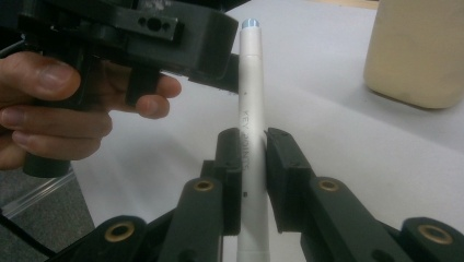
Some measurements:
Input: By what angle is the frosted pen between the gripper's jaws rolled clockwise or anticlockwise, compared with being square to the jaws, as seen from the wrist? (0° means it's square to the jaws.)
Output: 0°
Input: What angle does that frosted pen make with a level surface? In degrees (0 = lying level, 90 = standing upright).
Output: 25°
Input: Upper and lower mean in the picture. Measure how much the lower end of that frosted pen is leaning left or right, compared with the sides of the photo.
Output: Right by 2°
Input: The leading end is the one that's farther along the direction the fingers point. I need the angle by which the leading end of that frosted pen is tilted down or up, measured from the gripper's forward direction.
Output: Up by 52°
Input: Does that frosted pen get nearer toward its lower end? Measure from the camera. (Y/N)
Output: Y
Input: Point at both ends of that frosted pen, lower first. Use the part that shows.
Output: <255, 261> and <249, 19>
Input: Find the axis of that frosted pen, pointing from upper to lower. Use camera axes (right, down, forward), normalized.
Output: [0.00, 0.94, -0.35]
